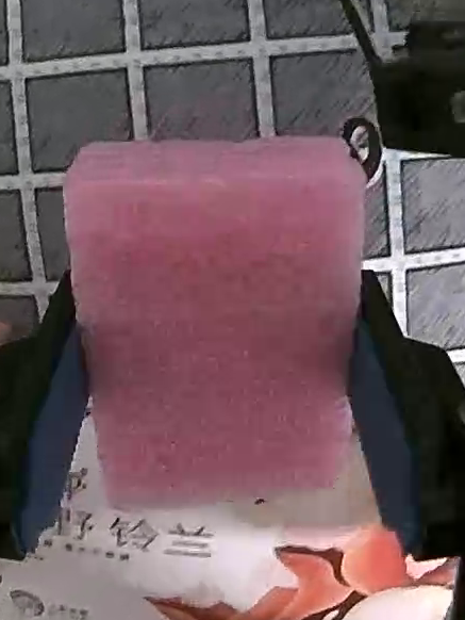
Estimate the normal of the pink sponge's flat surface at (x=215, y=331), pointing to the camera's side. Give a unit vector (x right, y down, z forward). x=0.06, y=0.46, z=-0.89
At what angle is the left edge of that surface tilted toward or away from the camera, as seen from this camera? toward by 3°
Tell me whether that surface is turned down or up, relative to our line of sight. down
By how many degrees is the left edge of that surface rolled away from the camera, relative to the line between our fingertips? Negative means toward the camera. -2
